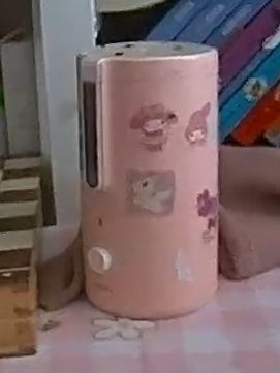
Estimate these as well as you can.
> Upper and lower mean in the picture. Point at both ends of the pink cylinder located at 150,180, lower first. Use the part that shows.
149,319 and 152,42
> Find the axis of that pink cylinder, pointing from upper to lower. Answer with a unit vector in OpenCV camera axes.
(0.00, 0.96, 0.29)
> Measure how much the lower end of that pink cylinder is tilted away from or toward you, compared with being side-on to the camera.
17° away from me
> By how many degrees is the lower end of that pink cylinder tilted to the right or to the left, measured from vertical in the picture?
1° to the left
